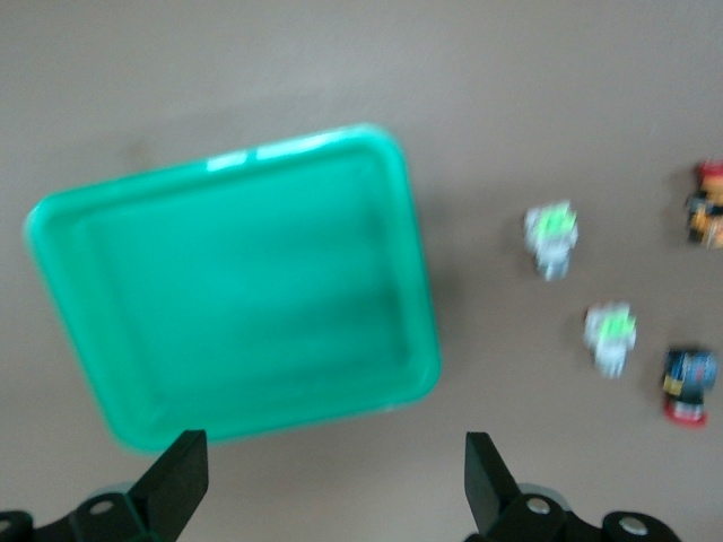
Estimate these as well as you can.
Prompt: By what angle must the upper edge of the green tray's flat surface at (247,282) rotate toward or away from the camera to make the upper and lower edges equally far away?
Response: turn it away from the camera by 17 degrees

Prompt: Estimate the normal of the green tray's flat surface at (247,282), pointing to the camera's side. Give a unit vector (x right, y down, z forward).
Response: (0.03, 0.27, -0.96)

